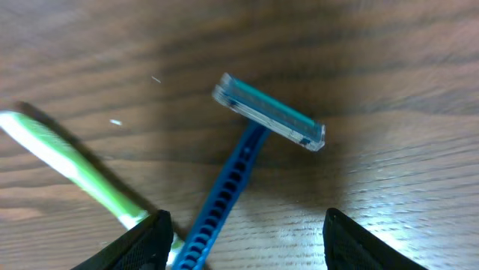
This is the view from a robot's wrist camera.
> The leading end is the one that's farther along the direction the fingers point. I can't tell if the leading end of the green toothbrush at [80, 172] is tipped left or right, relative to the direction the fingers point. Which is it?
Left
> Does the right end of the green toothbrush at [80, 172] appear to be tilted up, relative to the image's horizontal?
Nope
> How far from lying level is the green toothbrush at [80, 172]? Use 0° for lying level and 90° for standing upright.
3 degrees
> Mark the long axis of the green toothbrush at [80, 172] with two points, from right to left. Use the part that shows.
[141, 222] and [3, 110]
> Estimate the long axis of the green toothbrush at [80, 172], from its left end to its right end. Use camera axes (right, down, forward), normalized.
x=0.79, y=0.62, z=-0.03
